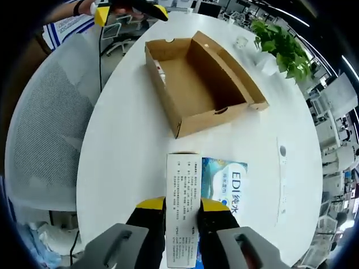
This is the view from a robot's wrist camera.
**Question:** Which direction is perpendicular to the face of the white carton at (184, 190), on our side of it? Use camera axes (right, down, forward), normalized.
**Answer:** x=0.03, y=-0.36, z=-0.93

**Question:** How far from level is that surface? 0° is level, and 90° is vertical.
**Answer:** 6 degrees

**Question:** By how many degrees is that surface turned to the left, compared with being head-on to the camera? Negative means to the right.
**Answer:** -4

